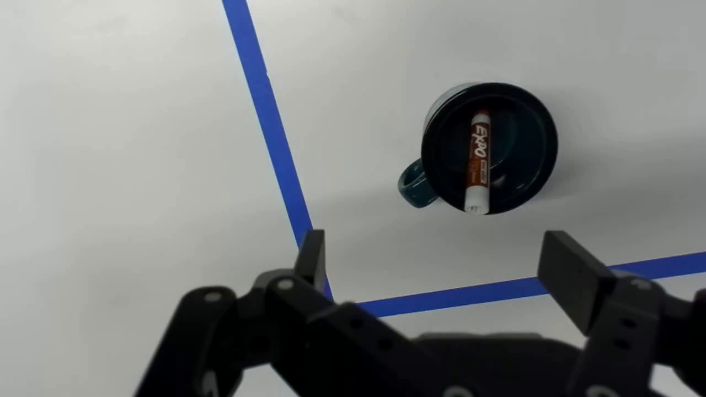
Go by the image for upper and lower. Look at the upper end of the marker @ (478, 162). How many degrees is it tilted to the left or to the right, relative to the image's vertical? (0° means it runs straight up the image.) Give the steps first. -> Ends: upper (480, 110); lower (476, 214)
Result: To the right by 3°
